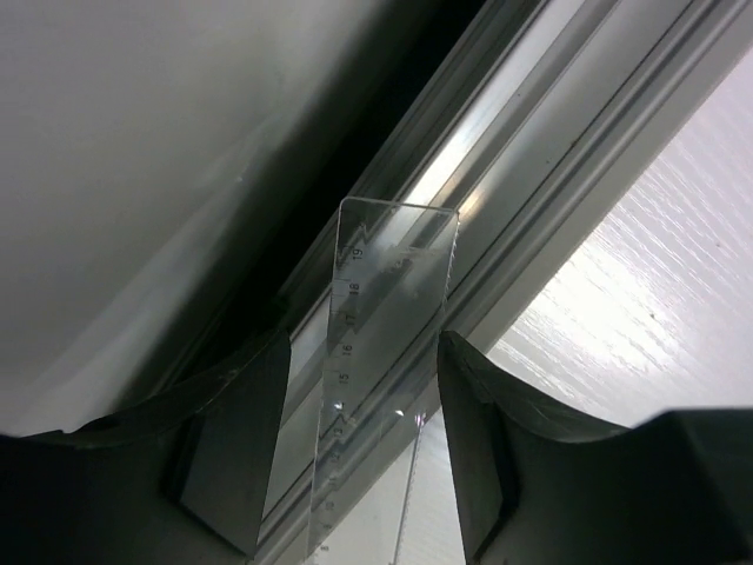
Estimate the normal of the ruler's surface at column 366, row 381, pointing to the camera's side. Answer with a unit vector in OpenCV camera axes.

(-0.01, 0.26, -0.96)

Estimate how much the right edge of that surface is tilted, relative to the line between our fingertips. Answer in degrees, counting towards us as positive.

0

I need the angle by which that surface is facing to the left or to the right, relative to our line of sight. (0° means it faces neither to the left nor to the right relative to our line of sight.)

2 degrees left.

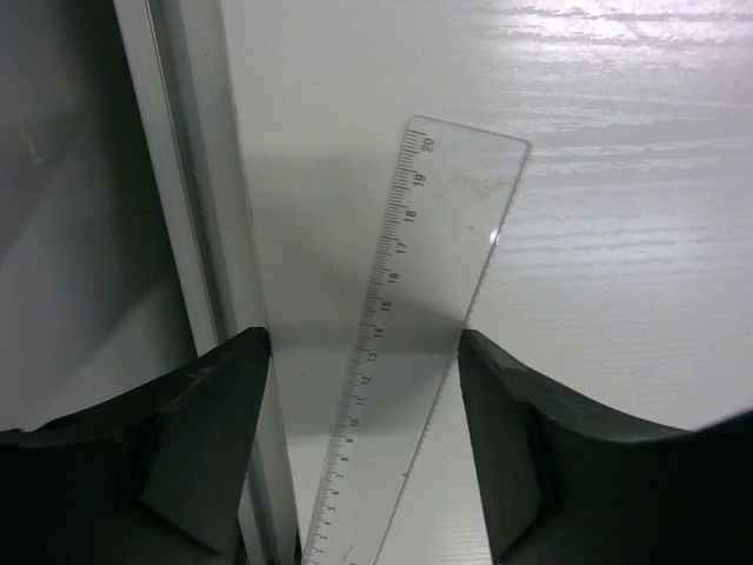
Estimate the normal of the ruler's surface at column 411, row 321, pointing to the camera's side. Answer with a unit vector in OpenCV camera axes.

(0.04, 0.48, -0.88)

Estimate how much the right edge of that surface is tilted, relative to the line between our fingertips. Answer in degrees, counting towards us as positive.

-3

